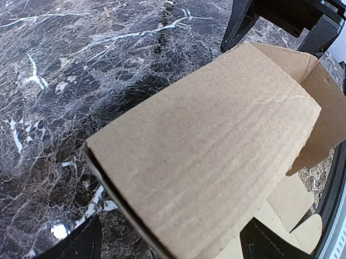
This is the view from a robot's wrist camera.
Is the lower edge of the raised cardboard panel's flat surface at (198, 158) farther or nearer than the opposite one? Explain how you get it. Normal (right, down, forward): [0.09, -0.46, -0.88]
Result: Nearer.
